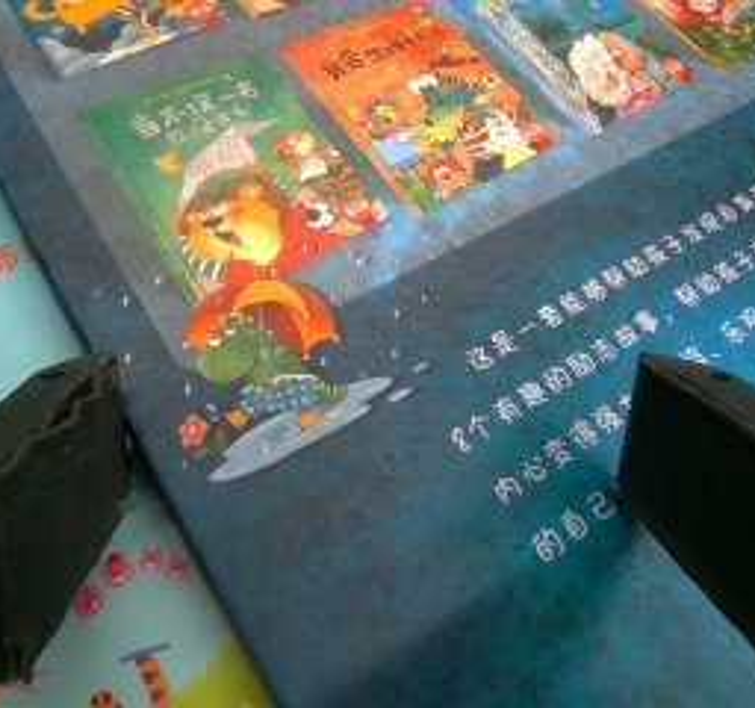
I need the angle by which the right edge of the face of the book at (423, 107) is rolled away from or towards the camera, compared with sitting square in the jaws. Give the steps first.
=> Normal (right, down, forward): x=0.18, y=-0.44, z=-0.88
Line between the fingertips: x=1.00, y=0.01, z=0.10
Result: Away by 5 degrees.
